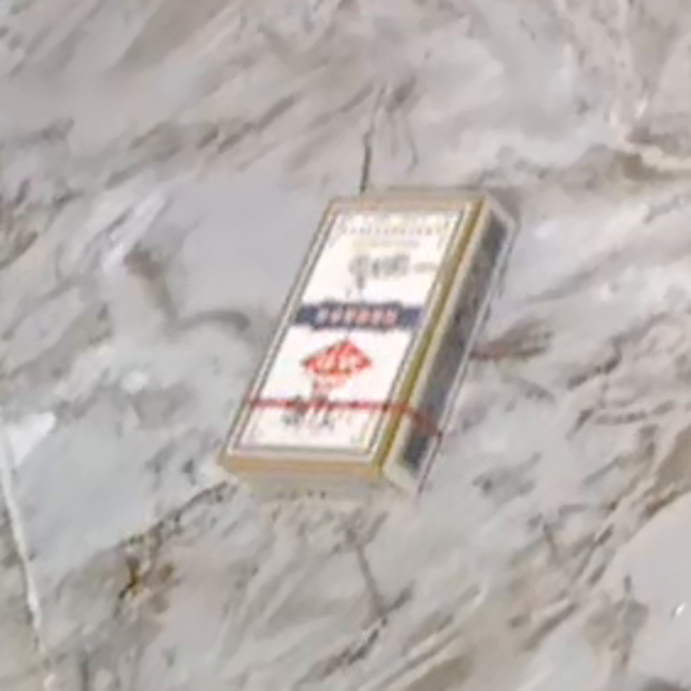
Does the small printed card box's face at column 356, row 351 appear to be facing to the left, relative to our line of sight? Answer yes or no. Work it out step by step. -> Normal (right, down, forward): (-0.57, -0.49, -0.66)
Result: Yes
